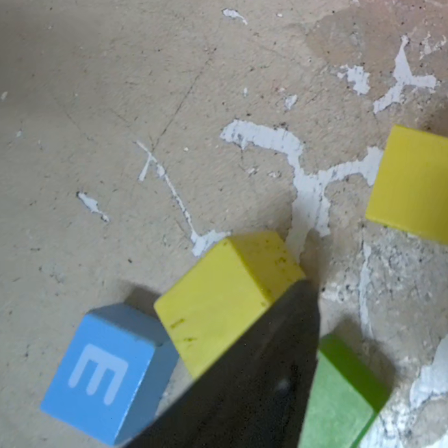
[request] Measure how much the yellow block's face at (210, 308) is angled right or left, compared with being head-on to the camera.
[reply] left by 34°
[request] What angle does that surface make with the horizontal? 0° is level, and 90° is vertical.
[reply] 1°
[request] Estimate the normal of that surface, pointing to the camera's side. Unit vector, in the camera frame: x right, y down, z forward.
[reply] (-0.56, 0.00, -0.83)
